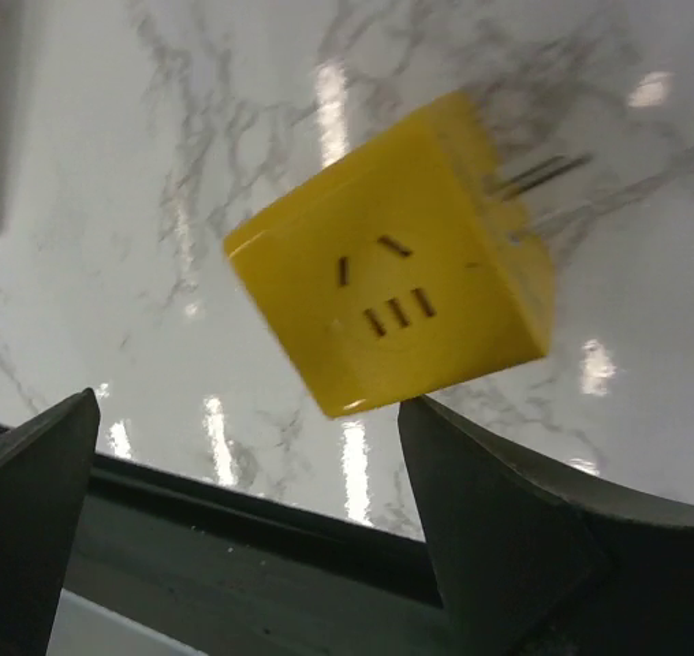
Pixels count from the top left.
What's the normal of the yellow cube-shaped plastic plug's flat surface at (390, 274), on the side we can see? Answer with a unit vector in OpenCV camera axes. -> (-0.31, 0.43, -0.85)
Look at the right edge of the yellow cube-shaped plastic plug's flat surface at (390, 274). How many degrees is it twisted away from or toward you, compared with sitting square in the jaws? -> Toward by 27 deg.
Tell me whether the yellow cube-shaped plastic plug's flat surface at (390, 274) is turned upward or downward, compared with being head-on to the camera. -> Down.
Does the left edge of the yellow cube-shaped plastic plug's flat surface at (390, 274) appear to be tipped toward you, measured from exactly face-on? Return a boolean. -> False
